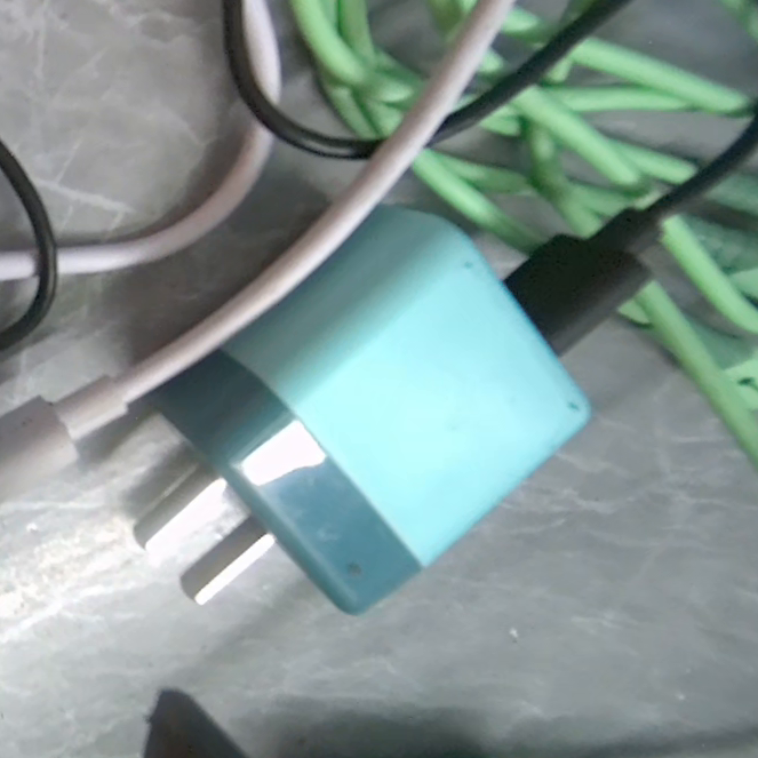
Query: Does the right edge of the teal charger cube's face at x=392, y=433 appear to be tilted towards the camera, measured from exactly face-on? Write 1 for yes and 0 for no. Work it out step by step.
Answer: Normal (right, down, forward): (0.57, 0.29, -0.76)
Result: 0
